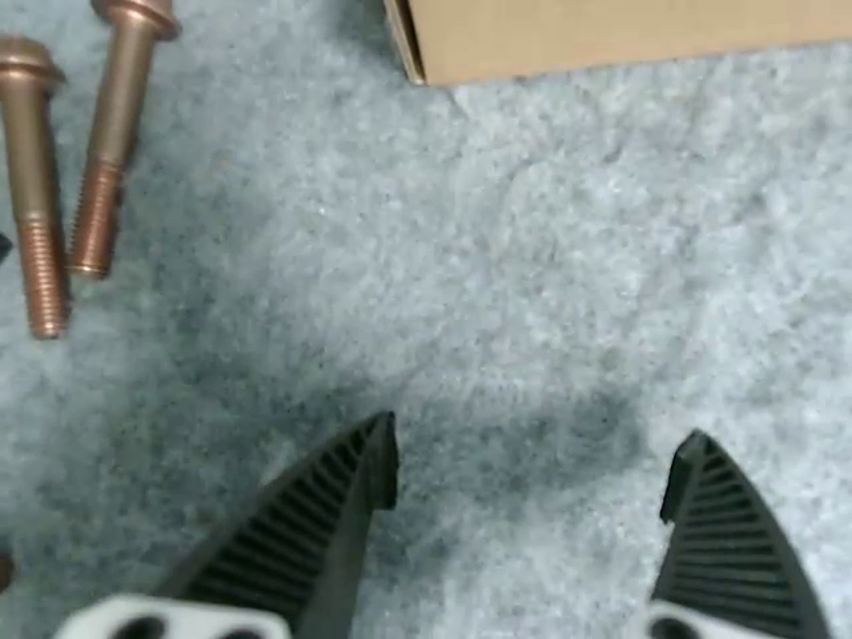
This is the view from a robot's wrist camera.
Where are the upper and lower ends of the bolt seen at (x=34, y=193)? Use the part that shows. (x=22, y=37) and (x=49, y=338)
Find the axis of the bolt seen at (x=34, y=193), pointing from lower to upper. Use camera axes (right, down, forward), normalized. [-0.15, -0.99, 0.07]
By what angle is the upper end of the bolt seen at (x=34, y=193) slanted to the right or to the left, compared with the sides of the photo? left by 5 degrees
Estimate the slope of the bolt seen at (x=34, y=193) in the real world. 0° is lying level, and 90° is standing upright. 4 degrees
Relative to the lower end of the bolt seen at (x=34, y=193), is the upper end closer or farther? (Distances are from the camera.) farther
